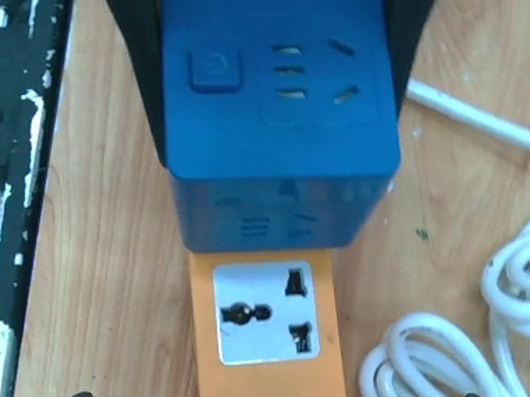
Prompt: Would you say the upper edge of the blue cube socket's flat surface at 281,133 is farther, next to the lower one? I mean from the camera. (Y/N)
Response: Y

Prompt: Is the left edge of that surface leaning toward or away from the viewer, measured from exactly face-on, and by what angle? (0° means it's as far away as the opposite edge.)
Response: 8 degrees toward

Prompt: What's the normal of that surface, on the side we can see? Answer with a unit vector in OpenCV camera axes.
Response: [0.09, -0.40, -0.91]

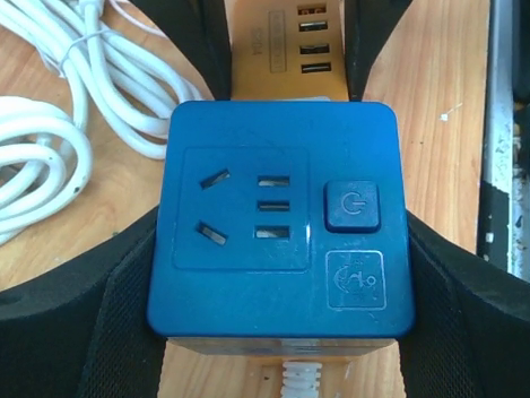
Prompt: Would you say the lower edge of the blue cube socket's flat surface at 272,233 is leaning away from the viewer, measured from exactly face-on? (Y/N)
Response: N

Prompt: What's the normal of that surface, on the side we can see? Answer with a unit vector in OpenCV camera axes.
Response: [-0.06, -0.32, -0.95]

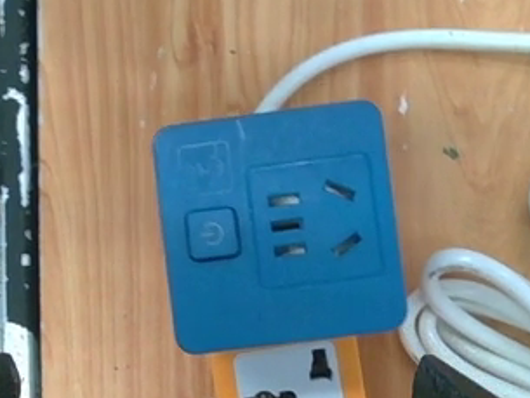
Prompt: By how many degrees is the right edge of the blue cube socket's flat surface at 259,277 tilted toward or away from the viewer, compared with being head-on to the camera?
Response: 2 degrees toward

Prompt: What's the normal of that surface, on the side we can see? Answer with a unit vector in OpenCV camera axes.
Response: [-0.03, -0.13, -0.99]

